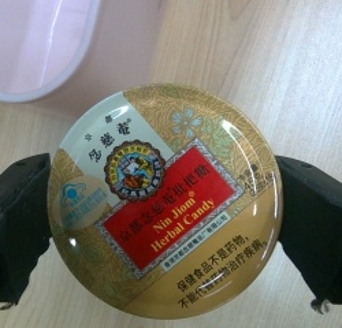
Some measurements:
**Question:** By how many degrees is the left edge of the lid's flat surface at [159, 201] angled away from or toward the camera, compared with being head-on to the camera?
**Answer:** 0°

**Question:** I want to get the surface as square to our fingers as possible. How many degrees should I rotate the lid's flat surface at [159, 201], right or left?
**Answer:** Turn it 6° right

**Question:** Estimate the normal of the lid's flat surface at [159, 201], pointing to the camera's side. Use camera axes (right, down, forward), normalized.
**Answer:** (0.04, 0.06, -1.00)

